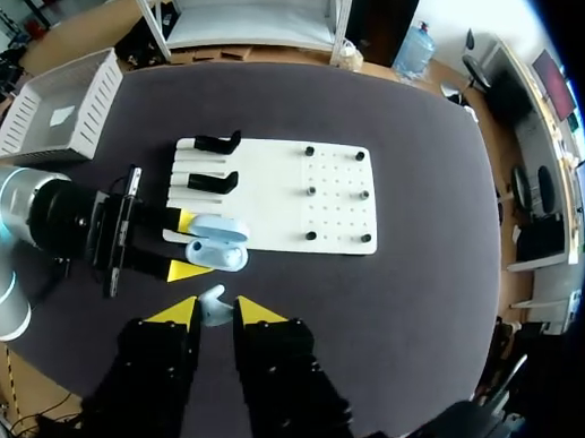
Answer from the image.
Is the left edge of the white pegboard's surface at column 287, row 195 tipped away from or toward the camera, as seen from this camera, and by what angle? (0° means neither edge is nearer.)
7° toward.

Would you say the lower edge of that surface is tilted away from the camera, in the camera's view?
No.

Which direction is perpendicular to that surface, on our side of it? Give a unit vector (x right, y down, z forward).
(0.13, -0.20, -0.97)

